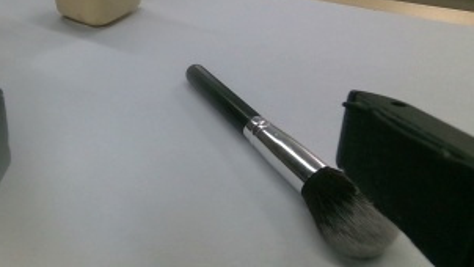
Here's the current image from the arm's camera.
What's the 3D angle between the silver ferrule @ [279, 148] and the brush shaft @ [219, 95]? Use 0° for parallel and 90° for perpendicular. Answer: 2°
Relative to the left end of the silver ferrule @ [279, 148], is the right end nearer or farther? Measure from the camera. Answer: nearer
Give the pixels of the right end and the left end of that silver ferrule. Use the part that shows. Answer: [312, 178] and [249, 121]
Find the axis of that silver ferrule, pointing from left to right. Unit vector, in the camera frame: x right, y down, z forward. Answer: x=0.56, y=0.57, z=-0.60
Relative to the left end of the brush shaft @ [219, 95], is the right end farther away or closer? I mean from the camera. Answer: closer
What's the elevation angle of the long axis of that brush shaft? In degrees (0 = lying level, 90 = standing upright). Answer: 1°
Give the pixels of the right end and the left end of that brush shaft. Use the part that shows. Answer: [250, 123] and [189, 67]
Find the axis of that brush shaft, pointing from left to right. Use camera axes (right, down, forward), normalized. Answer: x=0.58, y=0.59, z=-0.57
